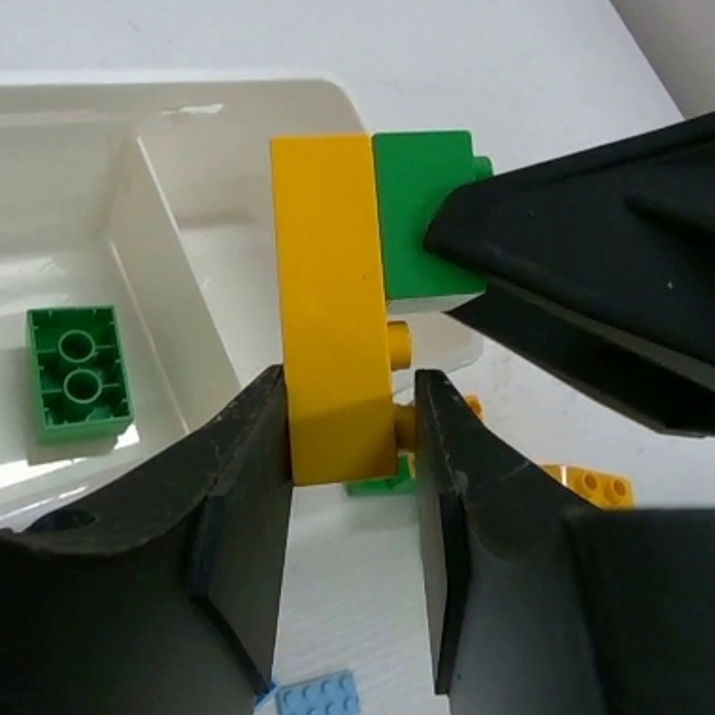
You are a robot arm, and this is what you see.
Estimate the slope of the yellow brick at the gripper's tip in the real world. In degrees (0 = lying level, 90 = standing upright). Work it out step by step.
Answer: Ends: upper (318, 136); lower (345, 481)
Axis, lower to upper (right, down, forward): x=-0.08, y=-0.99, z=0.11
Up: x=0.44, y=-0.42, z=-0.79
Result: 17 degrees
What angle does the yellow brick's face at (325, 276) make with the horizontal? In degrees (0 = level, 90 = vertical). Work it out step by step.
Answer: Normal (right, down, forward): x=0.08, y=-0.13, z=-0.99
Up: x=0.44, y=-0.42, z=-0.79
Result: 29 degrees
